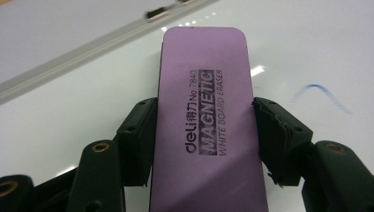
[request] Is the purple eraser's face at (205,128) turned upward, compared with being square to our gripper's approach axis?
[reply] Yes.
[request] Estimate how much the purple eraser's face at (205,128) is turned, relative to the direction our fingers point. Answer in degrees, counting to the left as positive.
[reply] -2
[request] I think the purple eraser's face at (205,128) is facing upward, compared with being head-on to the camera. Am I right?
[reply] Yes.
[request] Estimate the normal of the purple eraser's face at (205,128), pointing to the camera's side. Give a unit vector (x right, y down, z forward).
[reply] x=0.03, y=-0.36, z=-0.93
